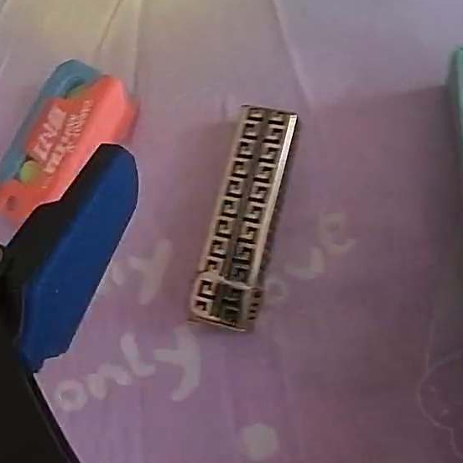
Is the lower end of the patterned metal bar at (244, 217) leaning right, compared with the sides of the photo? No
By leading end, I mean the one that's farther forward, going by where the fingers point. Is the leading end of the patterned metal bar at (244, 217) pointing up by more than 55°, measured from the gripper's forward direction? No
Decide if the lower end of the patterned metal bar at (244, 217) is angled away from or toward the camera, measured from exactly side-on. Toward the camera
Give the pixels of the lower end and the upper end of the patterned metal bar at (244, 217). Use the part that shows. (221, 327) and (268, 106)
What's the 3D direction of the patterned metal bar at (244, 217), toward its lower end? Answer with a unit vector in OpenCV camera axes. [-0.21, 0.97, -0.13]
